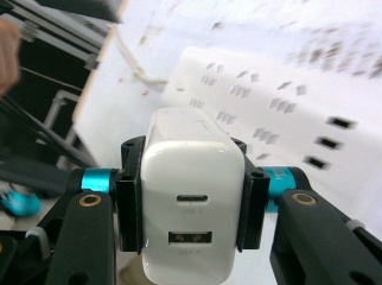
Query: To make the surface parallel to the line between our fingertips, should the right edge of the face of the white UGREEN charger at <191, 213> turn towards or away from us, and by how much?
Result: Turn it away from us by 2 degrees.
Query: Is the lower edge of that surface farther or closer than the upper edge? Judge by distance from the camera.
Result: Farther.
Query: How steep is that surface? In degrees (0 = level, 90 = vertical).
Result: 58 degrees.
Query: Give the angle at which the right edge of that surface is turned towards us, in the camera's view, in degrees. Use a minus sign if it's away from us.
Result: -6
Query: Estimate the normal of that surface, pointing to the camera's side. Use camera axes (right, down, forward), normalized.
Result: [0.10, 0.30, -0.95]
